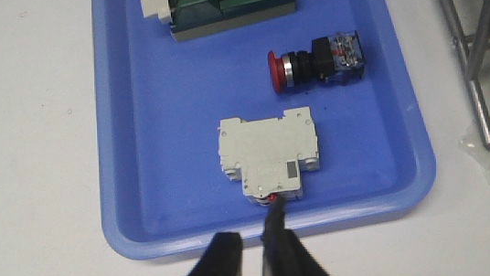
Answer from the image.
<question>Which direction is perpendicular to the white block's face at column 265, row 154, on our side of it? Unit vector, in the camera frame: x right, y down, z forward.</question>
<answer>[-0.16, -0.34, -0.93]</answer>
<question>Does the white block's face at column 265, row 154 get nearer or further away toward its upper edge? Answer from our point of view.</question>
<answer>Further away.</answer>
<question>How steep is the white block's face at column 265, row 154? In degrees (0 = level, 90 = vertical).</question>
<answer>2 degrees.</answer>
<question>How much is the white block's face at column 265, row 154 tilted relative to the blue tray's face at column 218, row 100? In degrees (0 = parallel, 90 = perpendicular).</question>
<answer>1 degree.</answer>
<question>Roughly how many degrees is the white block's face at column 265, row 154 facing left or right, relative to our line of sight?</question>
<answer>7 degrees left.</answer>
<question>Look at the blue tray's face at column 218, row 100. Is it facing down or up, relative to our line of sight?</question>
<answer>Up.</answer>
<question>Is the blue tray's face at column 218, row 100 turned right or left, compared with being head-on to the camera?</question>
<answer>Left.</answer>
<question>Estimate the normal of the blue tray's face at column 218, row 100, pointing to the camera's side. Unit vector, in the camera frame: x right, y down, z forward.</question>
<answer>[-0.17, -0.34, -0.92]</answer>
